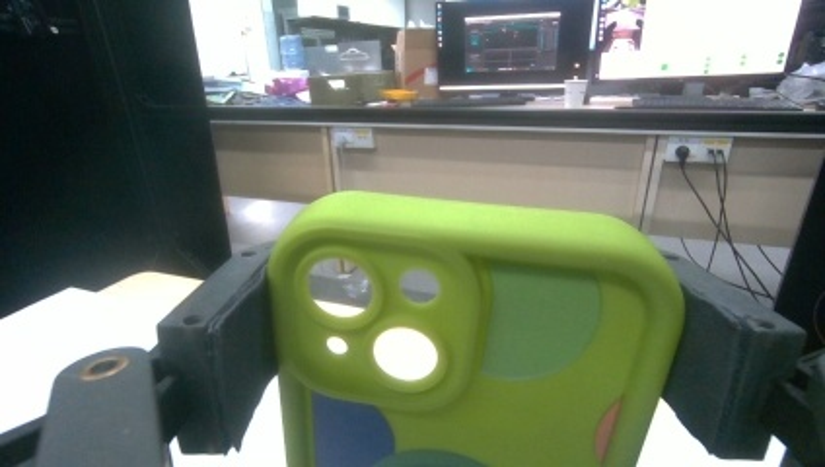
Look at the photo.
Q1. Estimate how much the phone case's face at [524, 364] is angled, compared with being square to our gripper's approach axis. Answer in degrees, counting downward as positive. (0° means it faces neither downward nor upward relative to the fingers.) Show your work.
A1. Normal (right, down, forward): [-0.11, 0.26, -0.96]
Fingers: [0.00, -0.31, 0.95]
Result: -3

